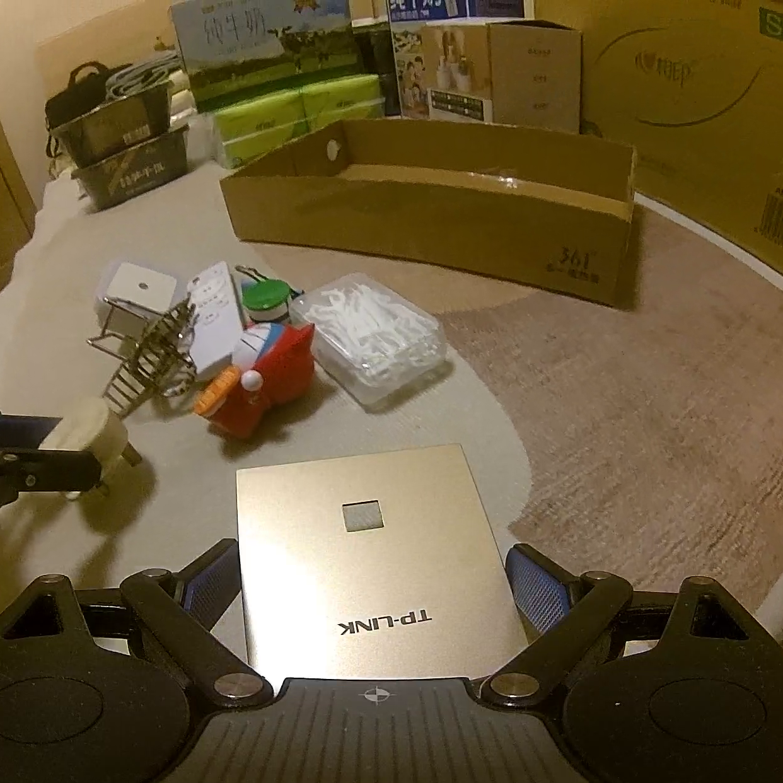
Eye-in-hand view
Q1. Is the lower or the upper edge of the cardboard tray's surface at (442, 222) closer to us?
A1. The upper edge.

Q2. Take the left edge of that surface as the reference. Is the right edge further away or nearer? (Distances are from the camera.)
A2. Nearer.

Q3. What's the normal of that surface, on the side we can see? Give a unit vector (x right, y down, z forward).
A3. x=-0.44, y=0.68, z=-0.59

